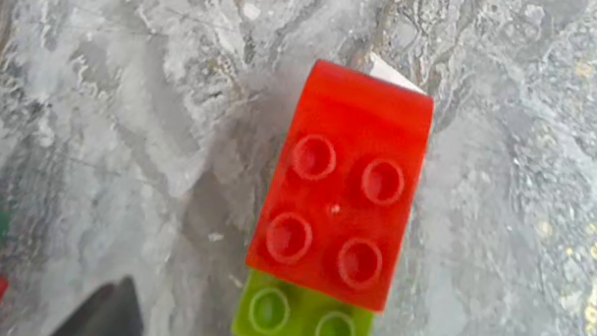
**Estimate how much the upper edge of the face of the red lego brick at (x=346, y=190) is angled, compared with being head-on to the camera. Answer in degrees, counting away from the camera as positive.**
5

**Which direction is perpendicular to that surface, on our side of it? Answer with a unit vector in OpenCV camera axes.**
(-0.02, -0.11, -0.99)

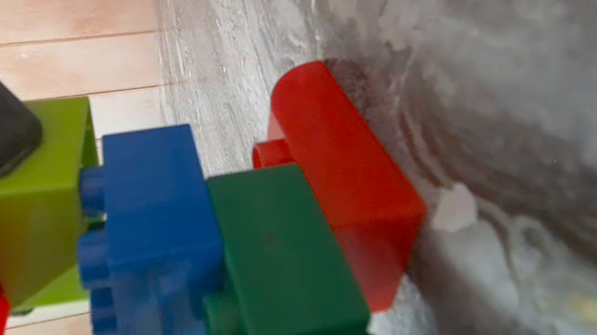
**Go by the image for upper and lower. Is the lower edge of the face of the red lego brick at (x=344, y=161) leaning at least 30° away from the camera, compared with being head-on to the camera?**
No

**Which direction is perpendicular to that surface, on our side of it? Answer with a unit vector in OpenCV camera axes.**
(0.09, -0.69, -0.71)

